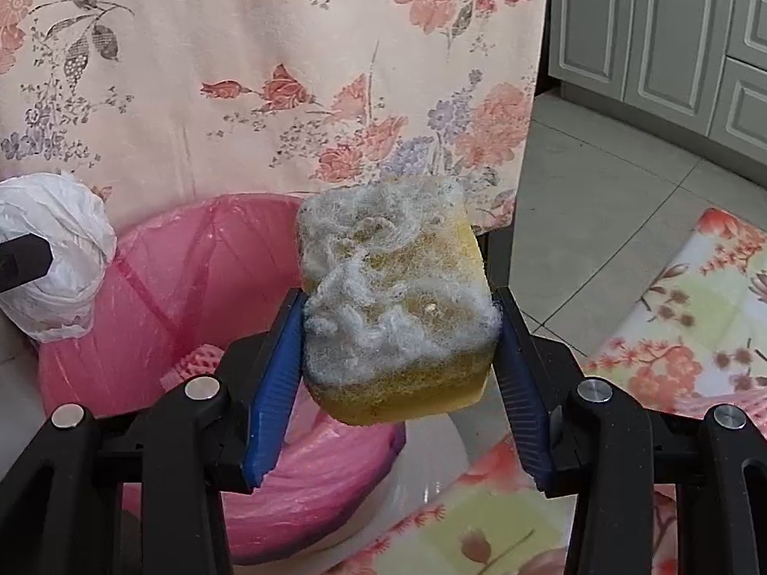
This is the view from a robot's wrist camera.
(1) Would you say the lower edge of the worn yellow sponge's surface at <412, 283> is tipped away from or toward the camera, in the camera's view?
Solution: toward the camera
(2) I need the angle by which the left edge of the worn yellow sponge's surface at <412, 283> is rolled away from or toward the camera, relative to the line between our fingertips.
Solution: away from the camera by 2°
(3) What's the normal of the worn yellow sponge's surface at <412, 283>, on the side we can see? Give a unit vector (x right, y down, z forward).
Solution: x=-0.06, y=-0.46, z=-0.89
